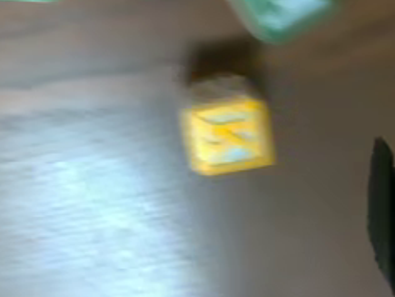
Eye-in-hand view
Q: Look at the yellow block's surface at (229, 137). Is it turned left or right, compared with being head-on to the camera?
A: right
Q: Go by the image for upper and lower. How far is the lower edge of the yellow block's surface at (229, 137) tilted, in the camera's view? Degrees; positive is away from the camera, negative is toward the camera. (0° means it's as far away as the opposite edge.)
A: 27
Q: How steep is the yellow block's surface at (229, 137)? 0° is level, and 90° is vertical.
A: 1°
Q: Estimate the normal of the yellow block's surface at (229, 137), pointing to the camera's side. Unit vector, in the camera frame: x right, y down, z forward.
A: [0.12, 0.46, -0.88]
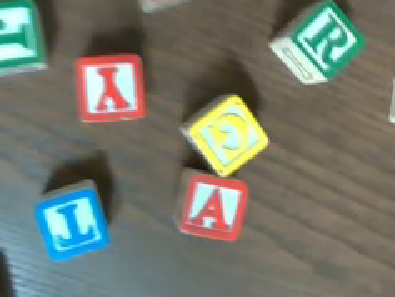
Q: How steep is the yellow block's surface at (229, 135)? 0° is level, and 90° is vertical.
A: 1°
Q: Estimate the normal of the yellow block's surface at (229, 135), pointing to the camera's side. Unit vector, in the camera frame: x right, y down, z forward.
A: [0.18, 0.08, -0.98]
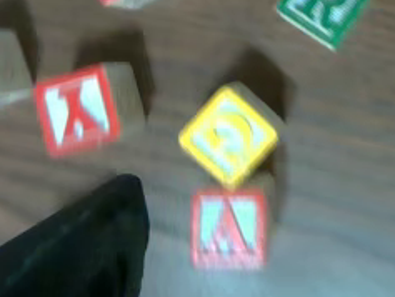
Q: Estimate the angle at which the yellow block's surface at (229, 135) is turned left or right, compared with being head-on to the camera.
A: 11° left
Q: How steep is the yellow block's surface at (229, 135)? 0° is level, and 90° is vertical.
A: 1°
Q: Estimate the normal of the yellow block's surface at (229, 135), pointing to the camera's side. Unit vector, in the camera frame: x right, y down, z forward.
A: [-0.25, 0.16, -0.95]
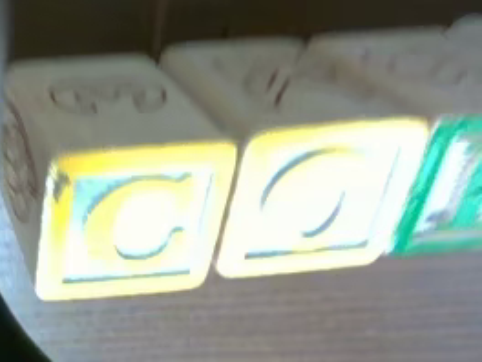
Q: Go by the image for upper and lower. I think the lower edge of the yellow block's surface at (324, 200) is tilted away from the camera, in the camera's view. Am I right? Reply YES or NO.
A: YES
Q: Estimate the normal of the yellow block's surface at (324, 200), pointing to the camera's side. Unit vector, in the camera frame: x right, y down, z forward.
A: [0.49, 0.58, -0.65]
